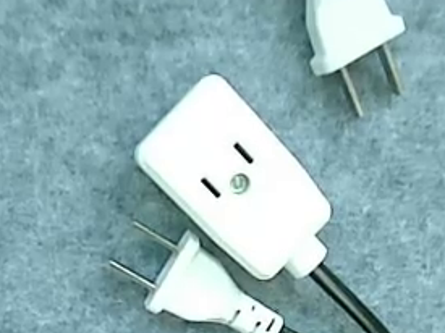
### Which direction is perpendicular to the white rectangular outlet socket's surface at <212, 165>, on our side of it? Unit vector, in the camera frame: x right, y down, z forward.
x=0.20, y=0.03, z=-0.98

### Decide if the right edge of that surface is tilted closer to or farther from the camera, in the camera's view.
Farther

